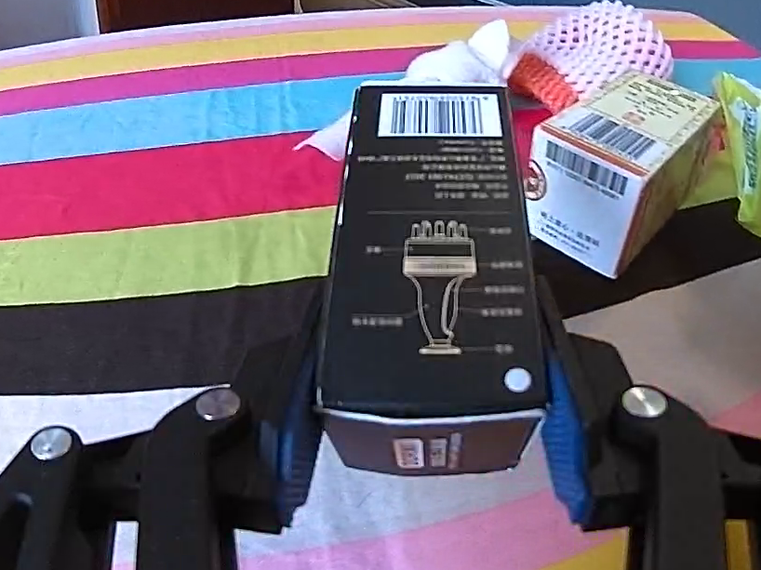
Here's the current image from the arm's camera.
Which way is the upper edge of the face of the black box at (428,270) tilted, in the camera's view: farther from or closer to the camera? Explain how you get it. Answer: Normal (right, down, forward): [-0.05, -0.51, -0.86]
Result: Farther from the camera
